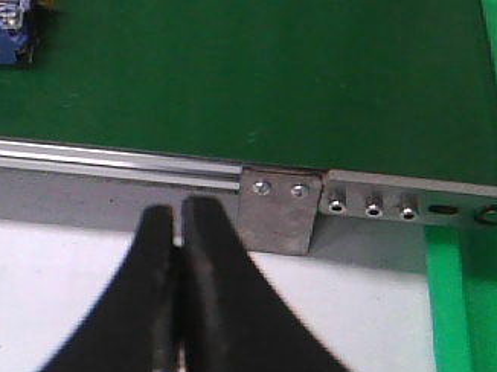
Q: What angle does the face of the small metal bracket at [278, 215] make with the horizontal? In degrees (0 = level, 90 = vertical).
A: 90°
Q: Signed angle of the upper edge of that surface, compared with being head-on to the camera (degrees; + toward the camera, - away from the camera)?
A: 62
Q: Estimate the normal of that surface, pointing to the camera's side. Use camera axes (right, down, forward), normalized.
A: (-0.08, 0.86, -0.50)
